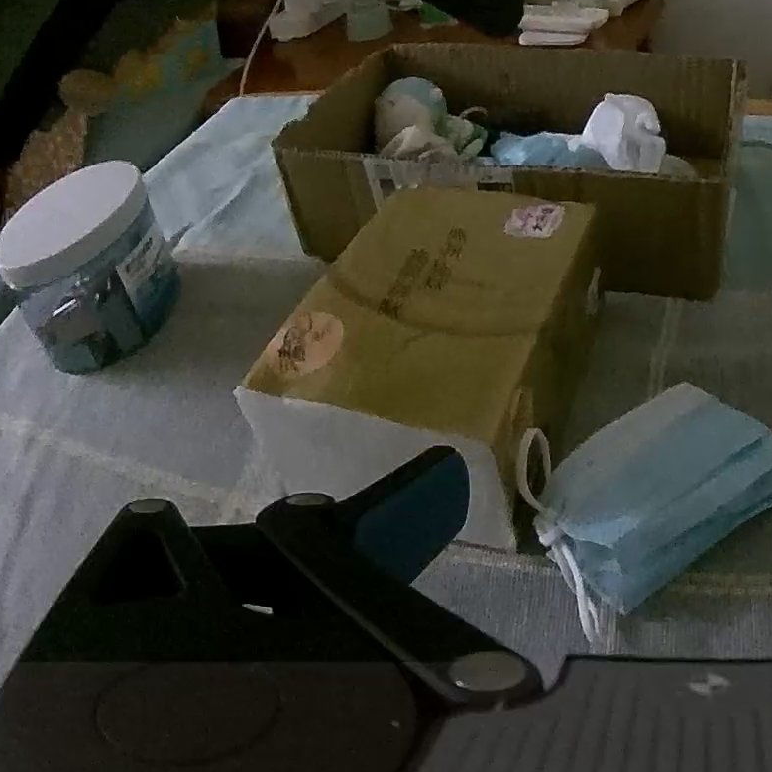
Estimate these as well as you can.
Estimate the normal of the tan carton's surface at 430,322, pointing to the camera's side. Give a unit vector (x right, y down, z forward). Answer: x=-0.23, y=-0.69, z=-0.69
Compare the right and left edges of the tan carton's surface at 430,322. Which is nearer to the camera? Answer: right
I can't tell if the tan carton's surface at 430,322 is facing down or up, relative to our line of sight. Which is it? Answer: up
